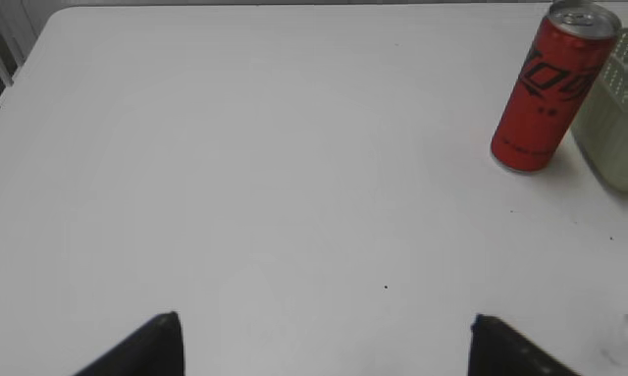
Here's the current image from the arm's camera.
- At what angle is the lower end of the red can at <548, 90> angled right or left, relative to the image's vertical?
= Left by 25°.
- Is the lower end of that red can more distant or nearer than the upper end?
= More distant.
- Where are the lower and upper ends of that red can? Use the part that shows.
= <511, 170> and <589, 0>
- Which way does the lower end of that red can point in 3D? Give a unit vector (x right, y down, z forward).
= (-0.07, 0.75, 0.66)
